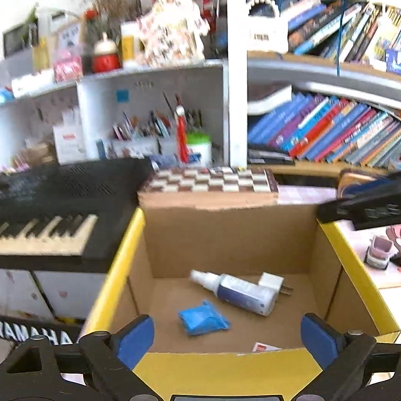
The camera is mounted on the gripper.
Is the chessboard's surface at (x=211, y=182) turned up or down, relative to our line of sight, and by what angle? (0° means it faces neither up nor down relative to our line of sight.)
Up by 66 degrees.
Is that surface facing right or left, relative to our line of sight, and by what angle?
Left by 5 degrees.
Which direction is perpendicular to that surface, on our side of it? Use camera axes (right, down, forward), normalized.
(-0.06, -0.89, -0.46)
